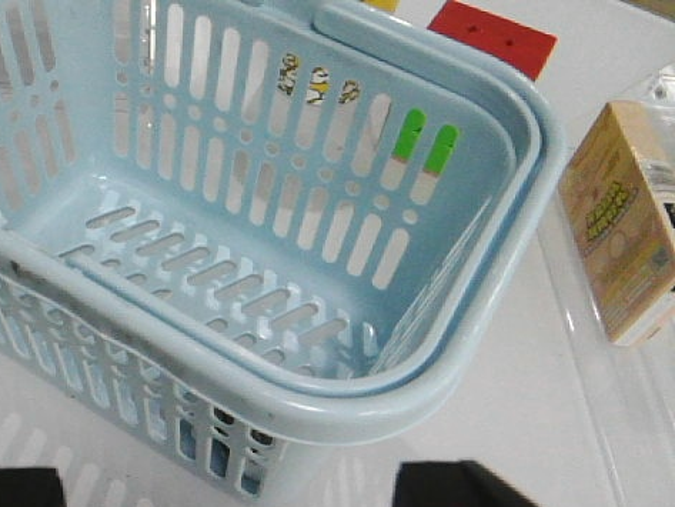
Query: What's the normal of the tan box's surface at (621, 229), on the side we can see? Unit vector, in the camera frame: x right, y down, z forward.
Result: (-0.97, -0.08, -0.23)
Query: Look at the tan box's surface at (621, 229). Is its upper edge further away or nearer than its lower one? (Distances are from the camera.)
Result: Further away
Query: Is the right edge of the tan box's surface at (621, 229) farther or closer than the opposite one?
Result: Closer
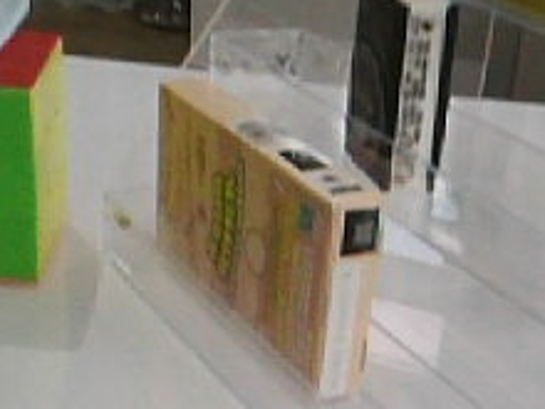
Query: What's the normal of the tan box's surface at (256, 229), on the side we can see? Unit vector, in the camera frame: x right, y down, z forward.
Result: (-0.87, 0.10, -0.49)
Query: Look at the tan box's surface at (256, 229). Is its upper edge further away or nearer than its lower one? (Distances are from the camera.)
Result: Nearer
